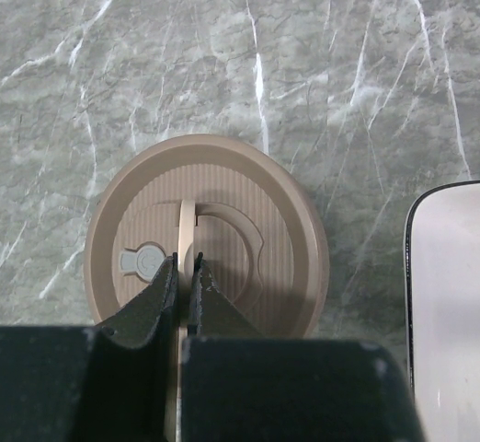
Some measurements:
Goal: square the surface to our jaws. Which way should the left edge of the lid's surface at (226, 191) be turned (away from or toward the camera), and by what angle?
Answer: turn it 7 degrees toward the camera
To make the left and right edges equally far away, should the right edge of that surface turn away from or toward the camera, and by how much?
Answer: turn it 4 degrees away from the camera
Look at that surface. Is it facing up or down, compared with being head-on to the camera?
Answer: up
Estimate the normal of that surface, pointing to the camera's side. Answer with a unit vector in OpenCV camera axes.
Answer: x=-0.03, y=-0.13, z=-0.99
